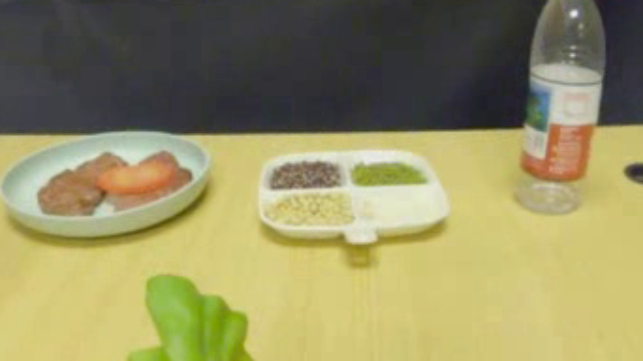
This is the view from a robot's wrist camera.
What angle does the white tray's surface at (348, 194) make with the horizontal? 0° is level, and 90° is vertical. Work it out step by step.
Normal (right, down, forward): [-0.04, -0.89, -0.45]
Up: [-0.02, -0.92, -0.40]
Result: 4 deg

